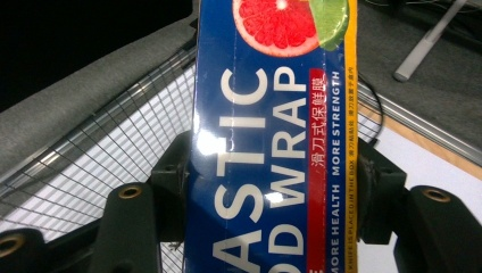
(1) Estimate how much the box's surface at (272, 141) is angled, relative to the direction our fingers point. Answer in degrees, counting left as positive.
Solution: 1
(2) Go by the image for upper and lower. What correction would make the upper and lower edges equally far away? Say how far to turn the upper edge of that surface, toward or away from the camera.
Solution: Turn it 2° toward the camera
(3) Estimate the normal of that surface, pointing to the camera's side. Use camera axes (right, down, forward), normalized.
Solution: [-0.01, -0.06, -1.00]
